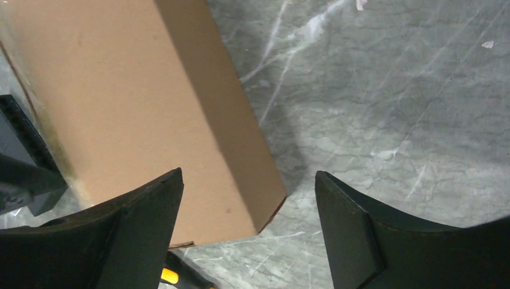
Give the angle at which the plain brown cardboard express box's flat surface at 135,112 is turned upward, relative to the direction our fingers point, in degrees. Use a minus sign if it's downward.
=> 35
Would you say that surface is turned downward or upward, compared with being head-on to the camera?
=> downward
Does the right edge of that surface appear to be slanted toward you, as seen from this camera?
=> yes
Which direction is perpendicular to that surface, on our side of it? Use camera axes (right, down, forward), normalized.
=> (-0.42, 0.24, -0.87)
